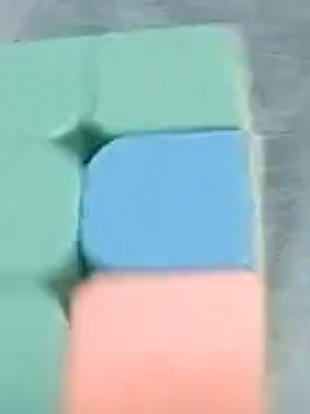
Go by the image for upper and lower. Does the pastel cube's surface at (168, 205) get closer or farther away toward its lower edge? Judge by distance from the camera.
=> closer
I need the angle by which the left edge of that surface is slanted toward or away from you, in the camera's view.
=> away from me by 8 degrees
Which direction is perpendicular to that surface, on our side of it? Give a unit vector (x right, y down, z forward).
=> (-0.12, -0.61, -0.78)
